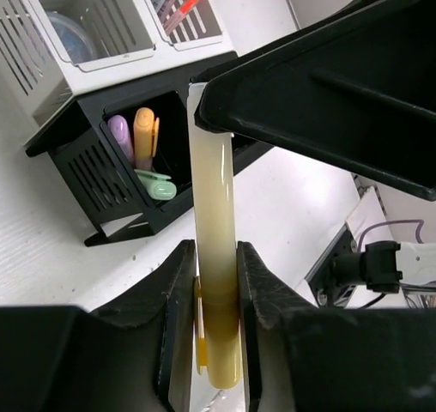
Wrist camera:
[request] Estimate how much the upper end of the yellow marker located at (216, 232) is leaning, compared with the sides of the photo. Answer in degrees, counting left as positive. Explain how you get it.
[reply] Ends: upper (208, 83); lower (225, 388)
Result: 3
